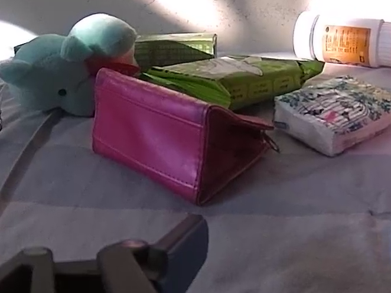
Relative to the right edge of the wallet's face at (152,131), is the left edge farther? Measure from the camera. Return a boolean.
True

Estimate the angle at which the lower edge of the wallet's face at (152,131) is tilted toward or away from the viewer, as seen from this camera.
6 degrees away from the viewer.

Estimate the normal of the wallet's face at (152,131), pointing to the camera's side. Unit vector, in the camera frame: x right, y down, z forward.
[-0.69, 0.09, -0.72]

